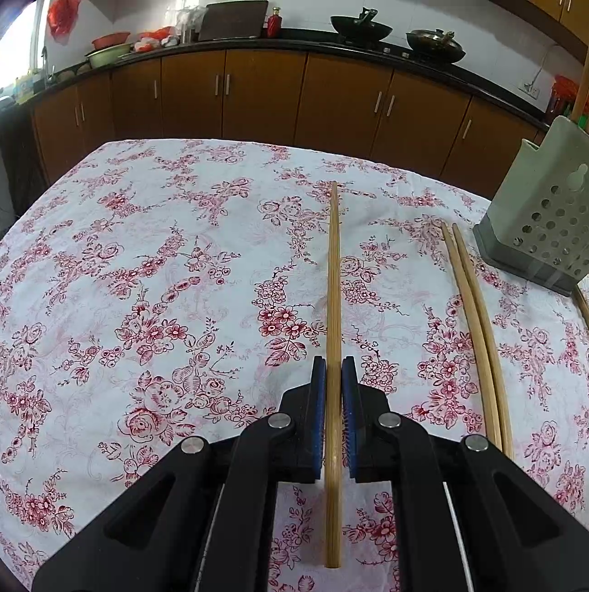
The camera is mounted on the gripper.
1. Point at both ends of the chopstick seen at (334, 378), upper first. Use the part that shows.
(334, 182) and (333, 568)
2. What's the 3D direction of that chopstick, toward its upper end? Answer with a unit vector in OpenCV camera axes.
x=0.09, y=-0.78, z=0.62
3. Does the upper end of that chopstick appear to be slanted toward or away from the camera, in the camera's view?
away from the camera
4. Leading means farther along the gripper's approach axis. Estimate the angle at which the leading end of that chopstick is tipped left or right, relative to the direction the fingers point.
1° right
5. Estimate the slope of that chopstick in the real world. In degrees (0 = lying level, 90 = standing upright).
0°
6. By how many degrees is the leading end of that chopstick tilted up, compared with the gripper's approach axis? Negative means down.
36
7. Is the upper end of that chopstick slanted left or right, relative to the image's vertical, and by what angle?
0°
